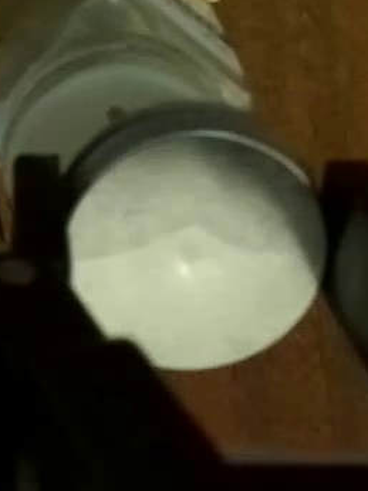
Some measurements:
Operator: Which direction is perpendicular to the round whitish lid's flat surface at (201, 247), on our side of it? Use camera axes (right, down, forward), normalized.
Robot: x=0.12, y=0.37, z=-0.92
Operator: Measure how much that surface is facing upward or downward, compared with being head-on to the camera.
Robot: down by 22°
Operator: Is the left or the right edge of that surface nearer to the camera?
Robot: left
